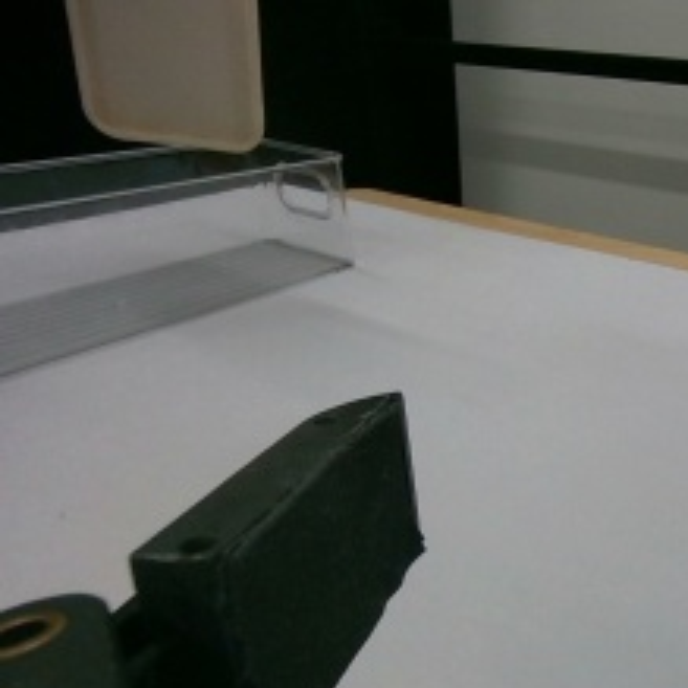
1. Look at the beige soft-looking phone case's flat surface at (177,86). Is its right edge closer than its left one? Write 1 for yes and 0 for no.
1
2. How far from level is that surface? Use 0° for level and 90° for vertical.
82°
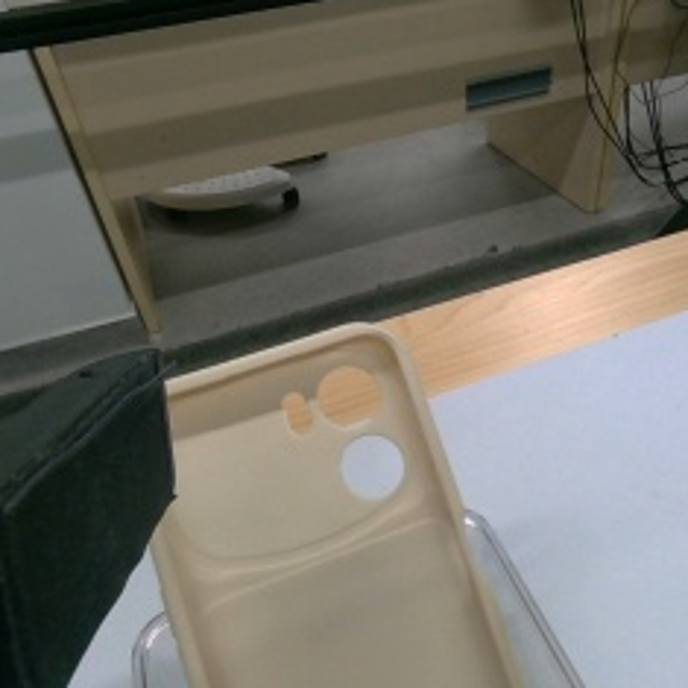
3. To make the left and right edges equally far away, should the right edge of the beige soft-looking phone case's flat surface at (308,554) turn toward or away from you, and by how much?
0°
